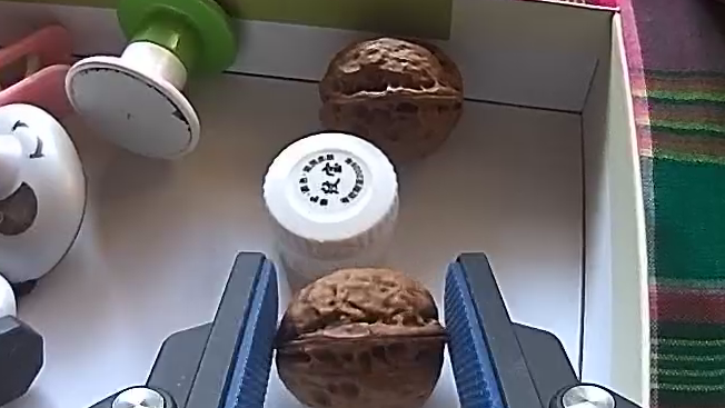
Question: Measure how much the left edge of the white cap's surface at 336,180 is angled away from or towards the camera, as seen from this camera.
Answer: 8° away from the camera.

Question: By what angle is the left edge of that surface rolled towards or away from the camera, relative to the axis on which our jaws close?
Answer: 5° away from the camera.

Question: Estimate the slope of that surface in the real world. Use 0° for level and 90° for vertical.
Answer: 4°.

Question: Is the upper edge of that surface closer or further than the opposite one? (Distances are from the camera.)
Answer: Further.

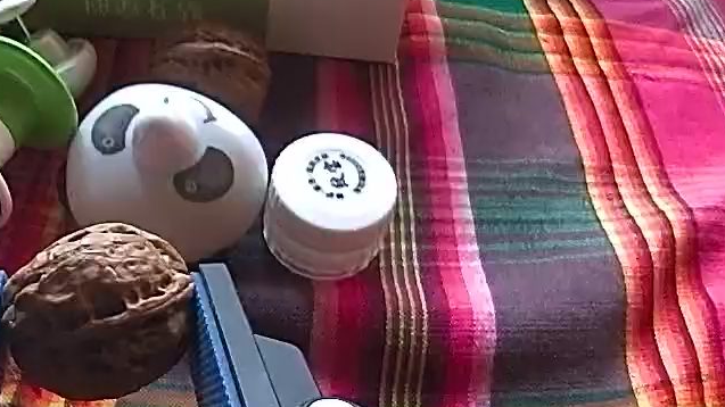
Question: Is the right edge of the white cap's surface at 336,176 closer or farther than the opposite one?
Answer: Farther.

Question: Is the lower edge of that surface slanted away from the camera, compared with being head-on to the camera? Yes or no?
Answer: No.

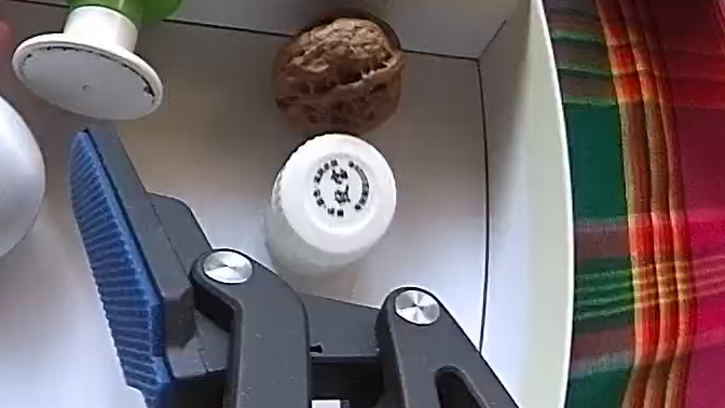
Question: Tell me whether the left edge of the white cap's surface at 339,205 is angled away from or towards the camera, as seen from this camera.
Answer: Towards the camera.

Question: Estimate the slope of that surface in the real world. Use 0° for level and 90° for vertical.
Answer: 3°.

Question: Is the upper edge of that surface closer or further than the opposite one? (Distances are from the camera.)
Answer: Further.

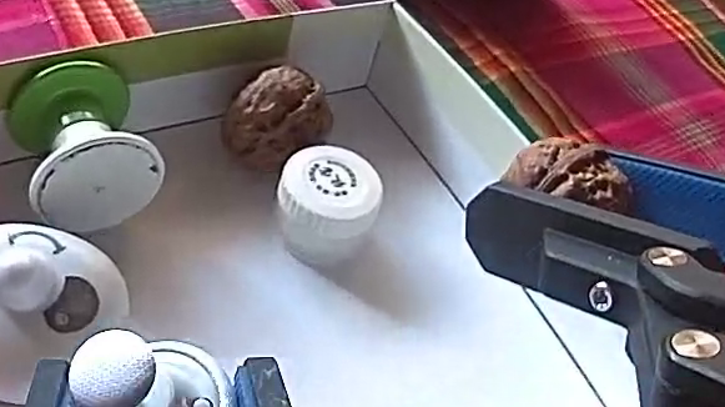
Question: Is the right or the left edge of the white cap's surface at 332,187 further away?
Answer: The right edge.

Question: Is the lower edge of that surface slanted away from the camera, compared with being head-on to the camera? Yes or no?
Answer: No.

